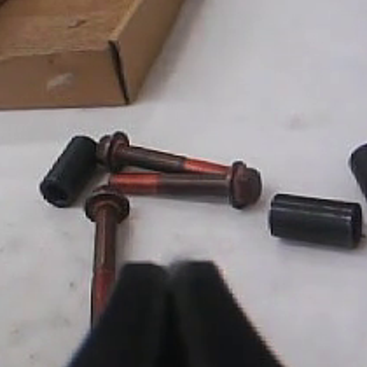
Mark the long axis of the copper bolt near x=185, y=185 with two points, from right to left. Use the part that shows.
x=261, y=186 and x=109, y=184
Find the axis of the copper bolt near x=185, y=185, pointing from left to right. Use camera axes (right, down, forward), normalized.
x=0.86, y=0.01, z=-0.51
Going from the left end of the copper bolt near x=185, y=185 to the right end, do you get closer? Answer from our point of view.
yes
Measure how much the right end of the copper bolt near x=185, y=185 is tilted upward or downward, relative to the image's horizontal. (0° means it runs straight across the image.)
downward by 1°
